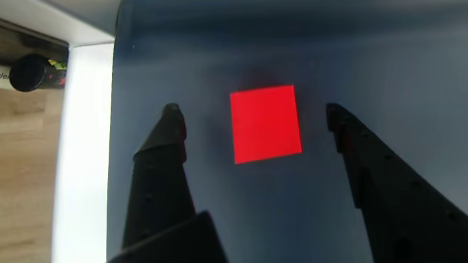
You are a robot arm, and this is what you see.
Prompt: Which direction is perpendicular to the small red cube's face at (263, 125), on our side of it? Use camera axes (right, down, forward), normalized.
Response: (-0.11, 0.14, -0.98)

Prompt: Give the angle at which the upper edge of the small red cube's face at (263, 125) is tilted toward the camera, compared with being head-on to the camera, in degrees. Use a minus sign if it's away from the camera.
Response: 7

